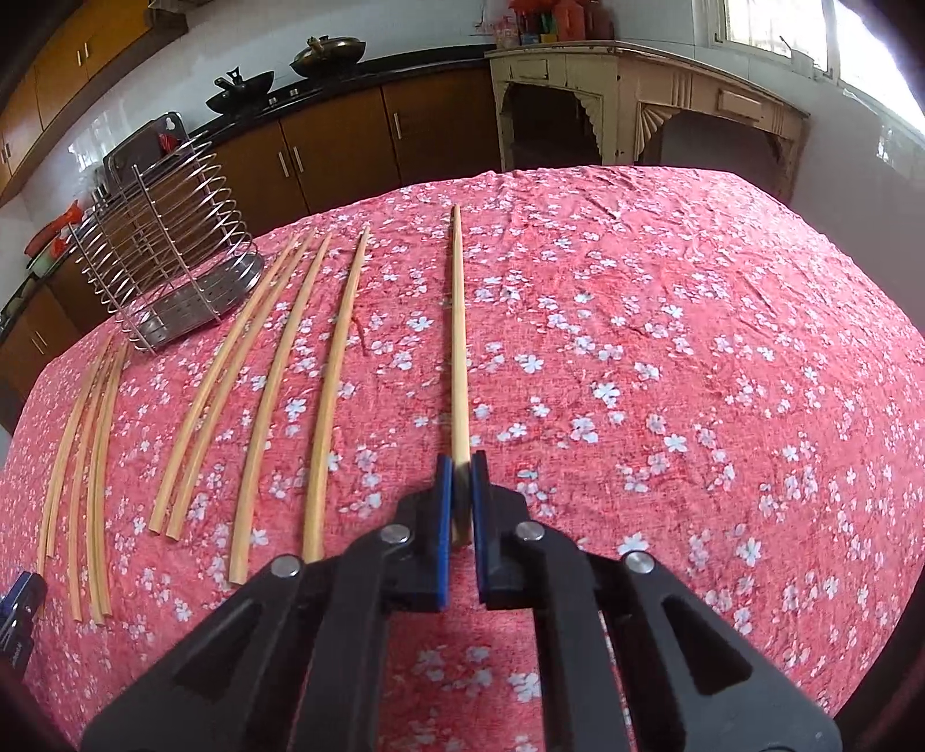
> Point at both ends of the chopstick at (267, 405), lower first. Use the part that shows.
(236, 583) and (329, 233)
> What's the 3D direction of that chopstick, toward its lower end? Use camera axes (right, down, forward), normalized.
(0.10, 0.76, -0.65)
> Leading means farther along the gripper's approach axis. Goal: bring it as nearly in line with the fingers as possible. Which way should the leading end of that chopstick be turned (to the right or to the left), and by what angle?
turn it 7 degrees right
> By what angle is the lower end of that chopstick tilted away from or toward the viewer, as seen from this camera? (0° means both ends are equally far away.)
43 degrees toward
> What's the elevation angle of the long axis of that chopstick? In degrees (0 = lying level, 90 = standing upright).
0 degrees
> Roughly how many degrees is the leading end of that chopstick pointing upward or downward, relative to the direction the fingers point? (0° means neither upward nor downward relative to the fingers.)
35 degrees up
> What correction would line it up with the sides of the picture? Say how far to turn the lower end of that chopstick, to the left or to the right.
turn it 15 degrees right
